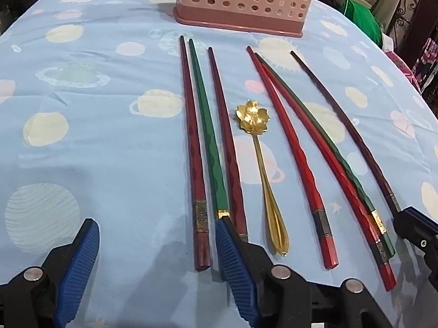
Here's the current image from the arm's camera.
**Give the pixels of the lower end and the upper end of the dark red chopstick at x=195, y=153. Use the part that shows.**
x=203, y=270 and x=181, y=36

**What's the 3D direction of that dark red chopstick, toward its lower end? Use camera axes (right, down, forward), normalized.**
x=0.13, y=0.81, z=-0.57

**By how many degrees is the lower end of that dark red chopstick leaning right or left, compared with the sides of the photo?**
right by 6°

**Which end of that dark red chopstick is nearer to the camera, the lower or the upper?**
the lower end

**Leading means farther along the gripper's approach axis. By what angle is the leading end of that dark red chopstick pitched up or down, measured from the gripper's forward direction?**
up by 37°

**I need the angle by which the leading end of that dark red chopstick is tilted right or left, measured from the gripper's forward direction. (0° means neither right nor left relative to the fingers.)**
right by 1°

